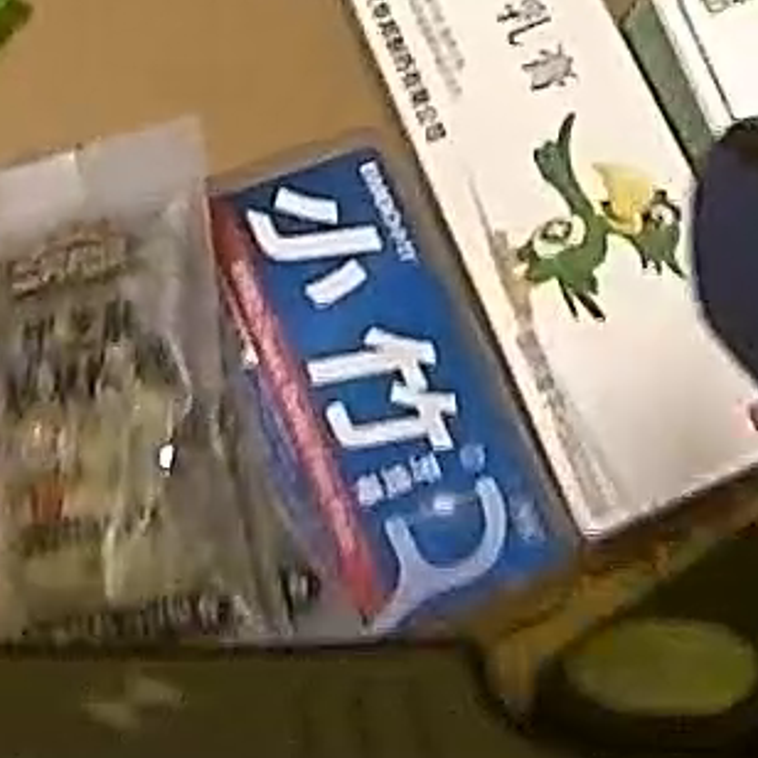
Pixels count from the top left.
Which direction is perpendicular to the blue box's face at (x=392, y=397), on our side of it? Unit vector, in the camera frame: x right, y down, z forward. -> x=0.09, y=-0.23, z=-0.97
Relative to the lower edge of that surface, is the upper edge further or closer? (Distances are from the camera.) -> further
